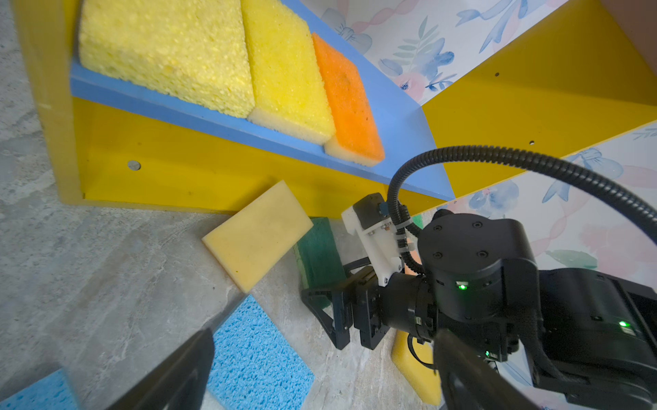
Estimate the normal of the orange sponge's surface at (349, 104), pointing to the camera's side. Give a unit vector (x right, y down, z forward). x=0.67, y=-0.35, z=-0.66
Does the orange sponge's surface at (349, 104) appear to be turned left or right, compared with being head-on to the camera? Right
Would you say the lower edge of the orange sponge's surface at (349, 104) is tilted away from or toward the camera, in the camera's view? Toward
